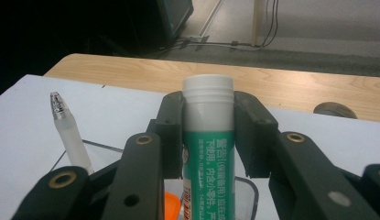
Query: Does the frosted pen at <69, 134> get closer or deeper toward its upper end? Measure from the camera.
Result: Closer.
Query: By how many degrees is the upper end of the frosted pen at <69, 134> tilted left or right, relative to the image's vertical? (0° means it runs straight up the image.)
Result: 21 deg left.
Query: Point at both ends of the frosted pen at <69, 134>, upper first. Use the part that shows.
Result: <53, 92> and <85, 176>
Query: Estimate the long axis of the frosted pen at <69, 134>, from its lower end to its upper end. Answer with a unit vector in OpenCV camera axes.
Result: (-0.12, -0.92, -0.36)
